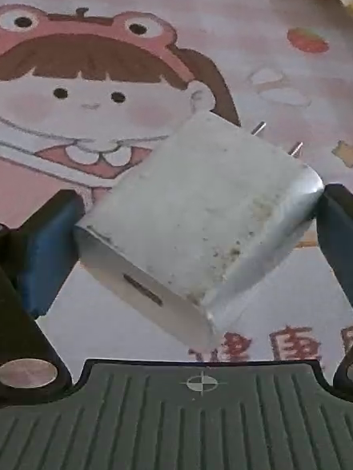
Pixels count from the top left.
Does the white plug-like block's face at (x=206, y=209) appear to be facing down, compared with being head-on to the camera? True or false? false
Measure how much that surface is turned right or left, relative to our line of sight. 0°
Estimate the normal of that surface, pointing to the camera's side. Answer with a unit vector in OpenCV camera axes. x=-0.04, y=-0.54, z=-0.84
